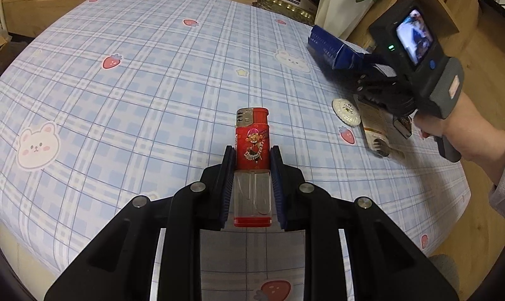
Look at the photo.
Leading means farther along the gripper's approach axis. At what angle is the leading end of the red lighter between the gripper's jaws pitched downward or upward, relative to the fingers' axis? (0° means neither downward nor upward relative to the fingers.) upward by 44 deg
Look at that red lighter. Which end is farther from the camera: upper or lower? the upper end
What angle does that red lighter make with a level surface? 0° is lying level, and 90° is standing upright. 12 deg
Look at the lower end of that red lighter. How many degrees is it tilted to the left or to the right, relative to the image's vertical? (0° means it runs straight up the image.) to the right by 1 deg
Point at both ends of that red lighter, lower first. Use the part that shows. [253, 227] and [252, 107]
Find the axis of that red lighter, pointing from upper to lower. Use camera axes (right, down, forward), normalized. [0.01, 0.96, -0.28]
